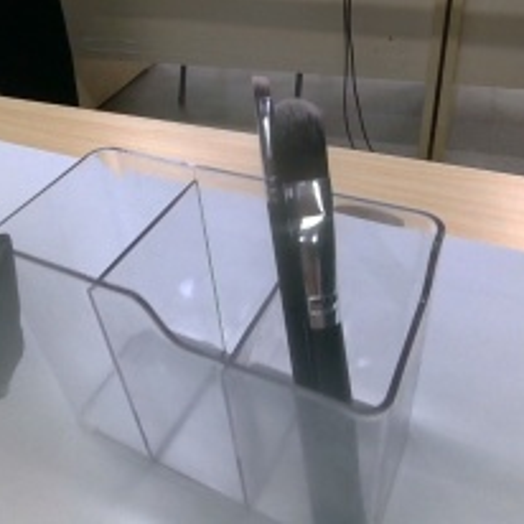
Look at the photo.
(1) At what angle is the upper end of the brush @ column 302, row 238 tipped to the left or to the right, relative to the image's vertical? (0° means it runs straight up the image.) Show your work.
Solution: Ends: upper column 283, row 78; lower column 321, row 403
Result: 7° to the left
